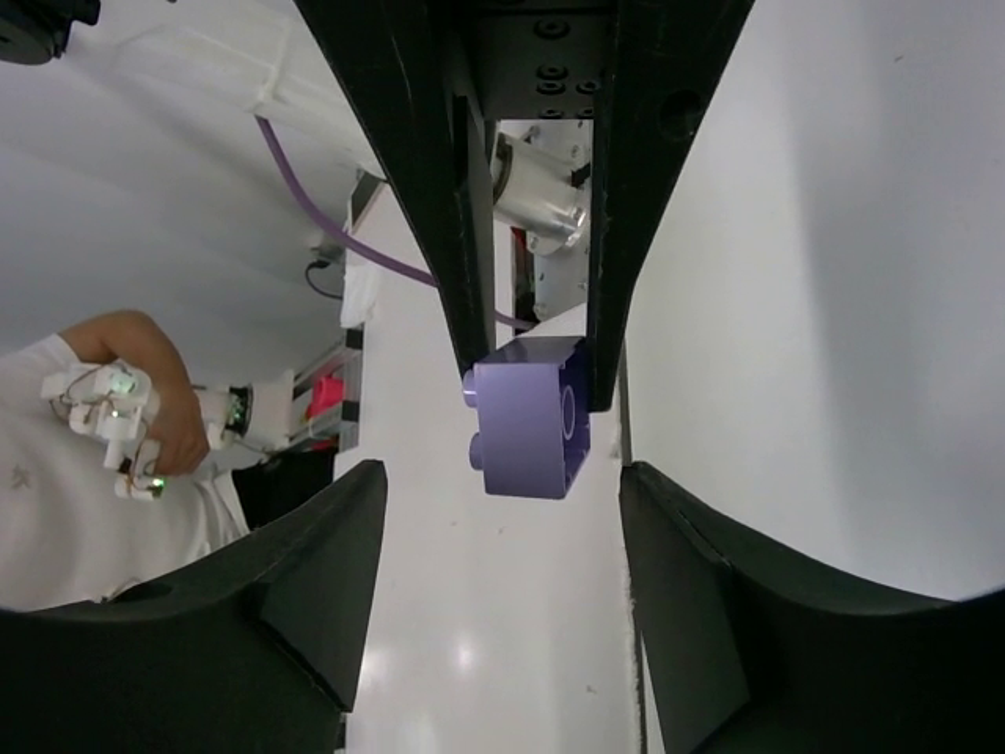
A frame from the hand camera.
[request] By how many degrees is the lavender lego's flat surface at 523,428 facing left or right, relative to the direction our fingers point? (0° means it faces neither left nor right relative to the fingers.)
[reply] Left by 22 degrees
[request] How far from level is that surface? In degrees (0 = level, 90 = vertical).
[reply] 43 degrees
